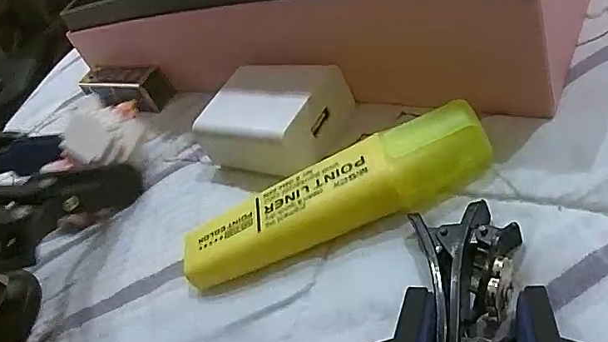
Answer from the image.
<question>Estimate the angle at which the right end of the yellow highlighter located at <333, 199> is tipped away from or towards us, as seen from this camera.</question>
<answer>15° towards</answer>
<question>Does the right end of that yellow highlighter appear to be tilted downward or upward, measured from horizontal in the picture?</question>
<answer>up</answer>
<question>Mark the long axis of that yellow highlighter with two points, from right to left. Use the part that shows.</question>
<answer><486, 131> and <182, 270></answer>
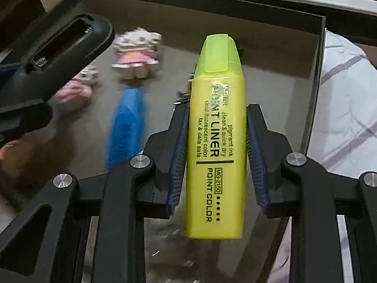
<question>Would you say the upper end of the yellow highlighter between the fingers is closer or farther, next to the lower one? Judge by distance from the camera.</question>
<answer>farther</answer>
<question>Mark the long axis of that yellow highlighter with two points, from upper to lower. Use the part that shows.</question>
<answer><223, 34> and <212, 239></answer>
